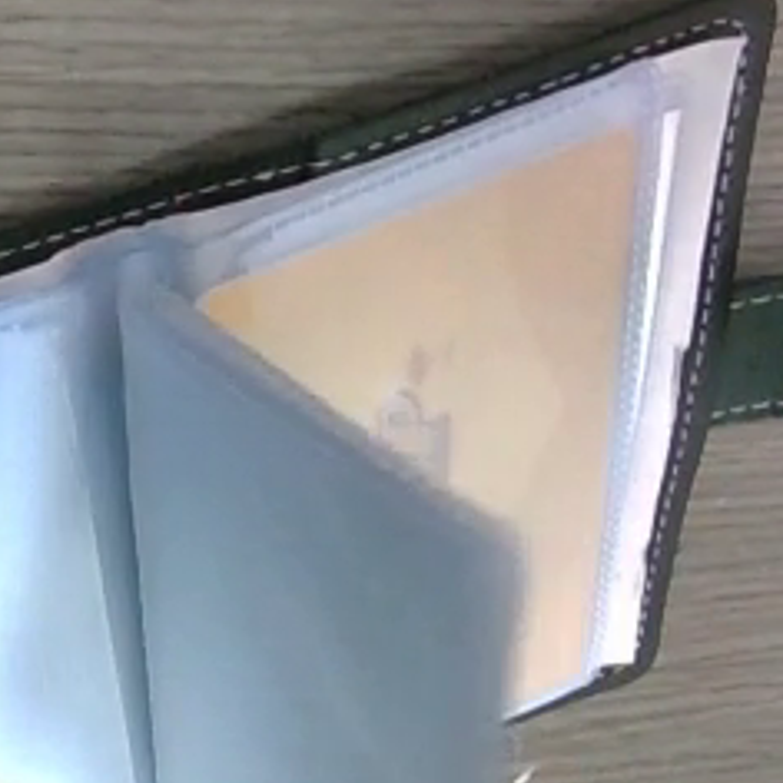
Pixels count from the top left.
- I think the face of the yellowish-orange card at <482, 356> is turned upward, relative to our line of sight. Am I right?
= No.
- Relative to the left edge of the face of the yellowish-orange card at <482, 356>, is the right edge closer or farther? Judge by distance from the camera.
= Farther.
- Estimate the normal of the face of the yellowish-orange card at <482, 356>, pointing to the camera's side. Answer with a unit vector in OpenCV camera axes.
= (0.59, 0.40, -0.70)
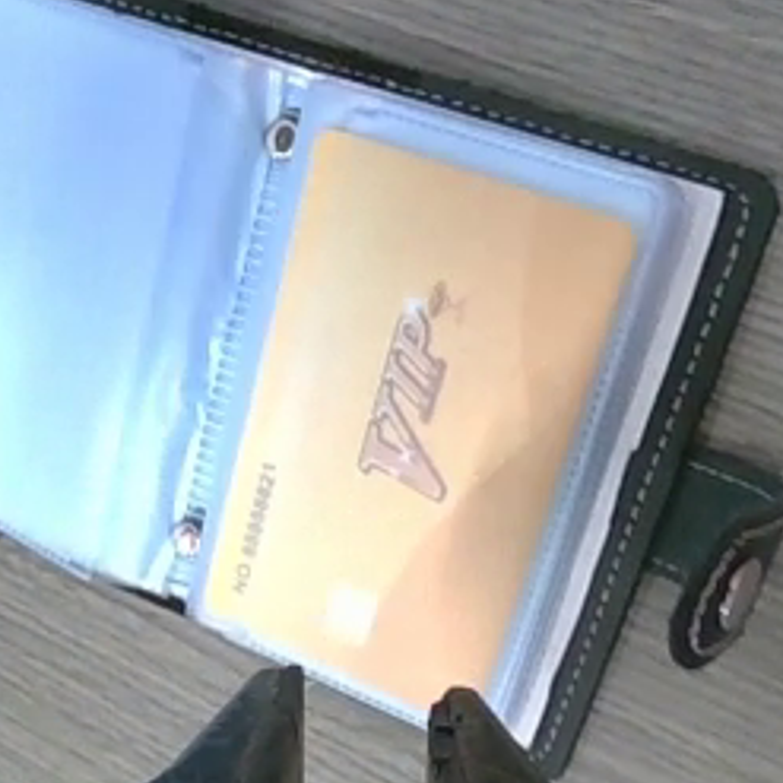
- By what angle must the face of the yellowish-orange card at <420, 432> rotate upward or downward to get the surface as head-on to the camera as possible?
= Turn it up by 8°.
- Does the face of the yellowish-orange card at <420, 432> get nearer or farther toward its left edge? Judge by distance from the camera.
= Farther.
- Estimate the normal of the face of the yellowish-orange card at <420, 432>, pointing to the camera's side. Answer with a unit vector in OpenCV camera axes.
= (-0.37, 0.10, -0.92)
